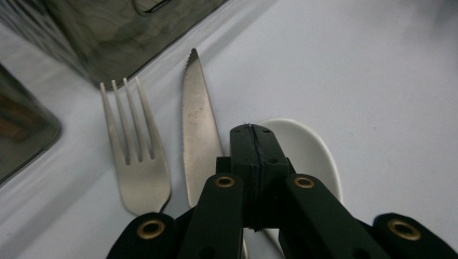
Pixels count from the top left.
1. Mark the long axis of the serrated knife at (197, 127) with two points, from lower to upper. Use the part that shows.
(202, 205) and (192, 49)
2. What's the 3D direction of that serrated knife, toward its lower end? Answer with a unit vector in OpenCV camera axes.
x=0.11, y=0.88, z=-0.46
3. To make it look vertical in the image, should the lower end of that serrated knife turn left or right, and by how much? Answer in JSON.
{"turn": "left", "degrees": 3}
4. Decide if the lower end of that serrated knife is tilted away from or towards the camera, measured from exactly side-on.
Towards.
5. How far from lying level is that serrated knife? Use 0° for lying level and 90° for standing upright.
0°.
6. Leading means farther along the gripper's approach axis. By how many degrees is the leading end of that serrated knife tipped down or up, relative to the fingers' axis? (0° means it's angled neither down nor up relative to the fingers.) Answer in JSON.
{"direction": "up", "degrees": 45}
